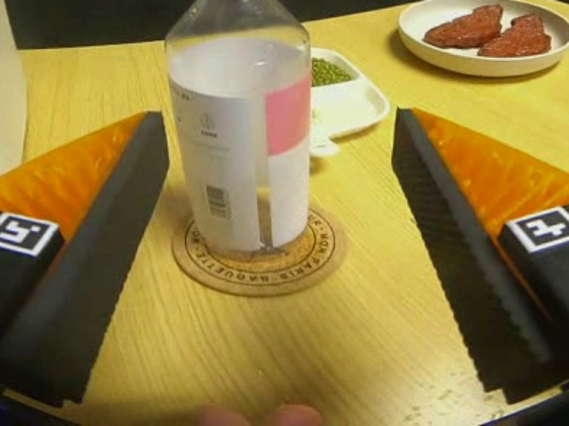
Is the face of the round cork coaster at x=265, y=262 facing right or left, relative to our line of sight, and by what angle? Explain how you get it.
Normal (right, down, forward): [0.08, -0.65, -0.76]
Result: right by 4°
